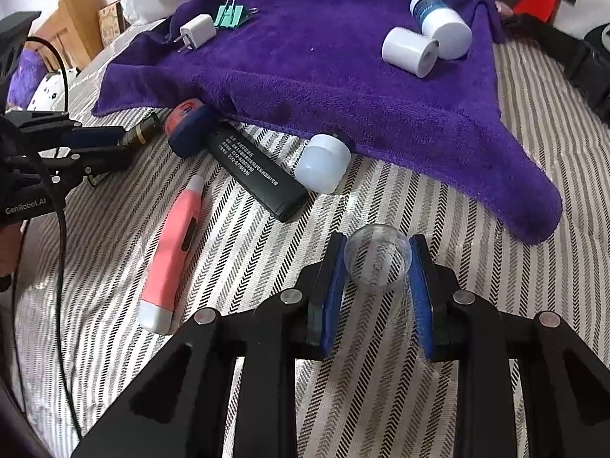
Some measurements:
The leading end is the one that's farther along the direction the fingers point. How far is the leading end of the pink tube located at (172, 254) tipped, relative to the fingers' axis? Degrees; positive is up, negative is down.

38

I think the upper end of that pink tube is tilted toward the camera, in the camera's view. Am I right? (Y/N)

N

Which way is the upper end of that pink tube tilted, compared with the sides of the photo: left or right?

right

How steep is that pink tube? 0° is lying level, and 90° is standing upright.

1°

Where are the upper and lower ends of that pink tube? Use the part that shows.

(200, 175) and (154, 334)

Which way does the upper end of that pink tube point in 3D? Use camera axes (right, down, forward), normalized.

(0.16, -0.90, 0.40)

